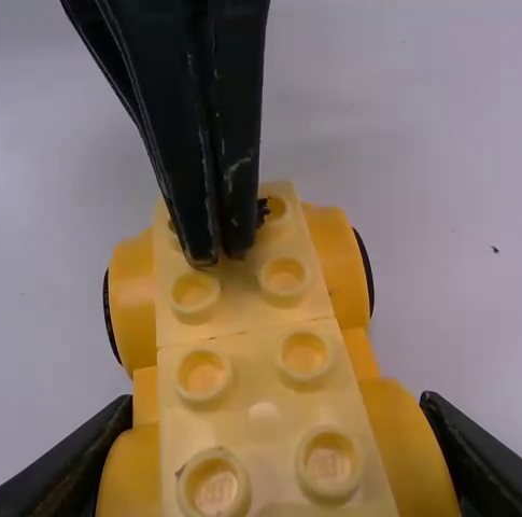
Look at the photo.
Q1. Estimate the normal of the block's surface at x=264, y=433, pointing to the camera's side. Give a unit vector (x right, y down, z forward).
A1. (-0.05, -0.58, -0.81)

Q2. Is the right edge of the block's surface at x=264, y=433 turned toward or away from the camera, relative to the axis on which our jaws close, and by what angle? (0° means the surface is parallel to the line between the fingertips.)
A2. 0°

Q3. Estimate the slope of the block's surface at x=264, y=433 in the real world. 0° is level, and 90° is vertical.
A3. 2°

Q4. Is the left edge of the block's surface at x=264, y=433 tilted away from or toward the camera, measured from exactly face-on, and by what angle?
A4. 3° away from the camera

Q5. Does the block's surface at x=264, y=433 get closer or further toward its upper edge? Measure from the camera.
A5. further

